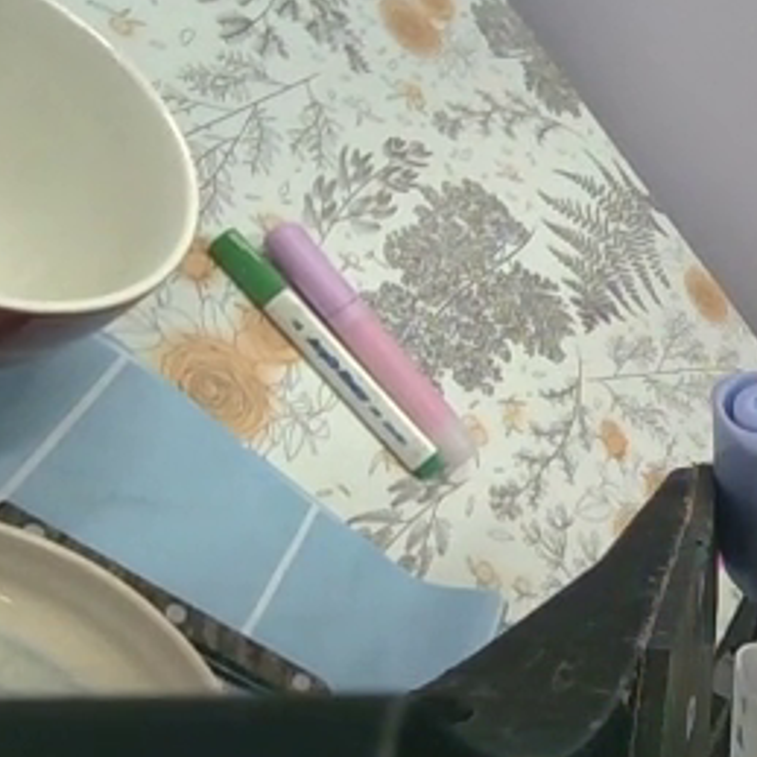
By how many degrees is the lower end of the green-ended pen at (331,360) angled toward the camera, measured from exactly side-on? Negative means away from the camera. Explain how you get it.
Ends: lower (438,476); upper (217,237)
Axis, upper to lower (right, down, forward): [0.66, 0.75, 0.04]
Result: -1
